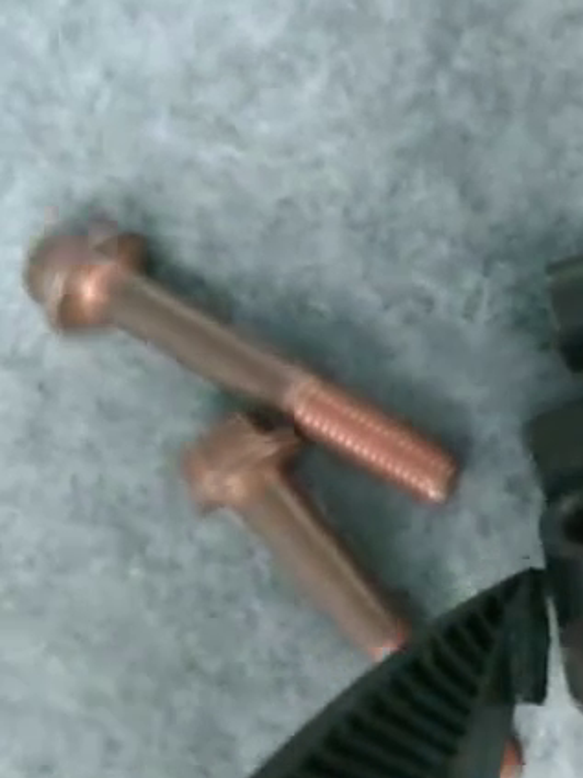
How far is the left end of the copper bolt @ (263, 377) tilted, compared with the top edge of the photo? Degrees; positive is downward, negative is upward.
-30
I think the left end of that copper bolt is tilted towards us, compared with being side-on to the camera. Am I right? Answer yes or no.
No.
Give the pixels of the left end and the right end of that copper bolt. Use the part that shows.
(34, 245) and (453, 486)
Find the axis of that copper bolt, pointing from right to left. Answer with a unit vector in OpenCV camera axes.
(-0.81, -0.49, 0.33)
